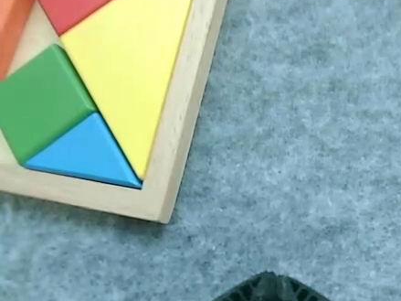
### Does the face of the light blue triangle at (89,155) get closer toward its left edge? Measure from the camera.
no

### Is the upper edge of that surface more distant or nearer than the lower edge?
more distant

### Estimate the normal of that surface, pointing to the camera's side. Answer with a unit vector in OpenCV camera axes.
x=-0.37, y=-0.29, z=-0.88

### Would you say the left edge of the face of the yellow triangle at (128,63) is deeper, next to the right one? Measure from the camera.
yes

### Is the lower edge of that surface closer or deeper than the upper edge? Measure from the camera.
closer

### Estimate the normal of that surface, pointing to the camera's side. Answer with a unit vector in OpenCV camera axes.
x=-0.35, y=-0.29, z=-0.89

